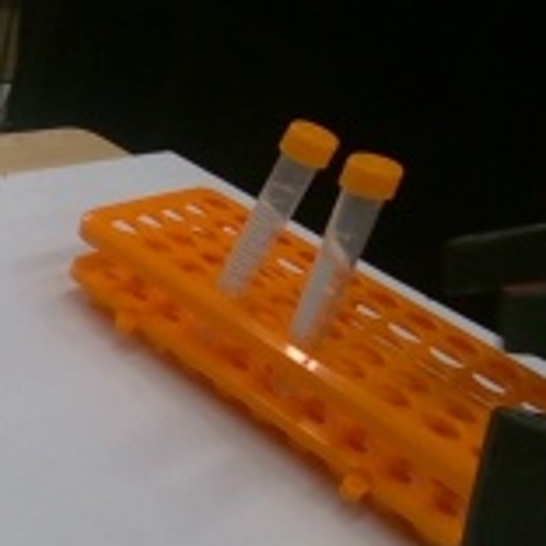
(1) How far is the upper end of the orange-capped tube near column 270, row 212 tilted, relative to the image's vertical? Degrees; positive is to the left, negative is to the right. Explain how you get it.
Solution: Ends: upper column 319, row 125; lower column 225, row 292
Result: -29
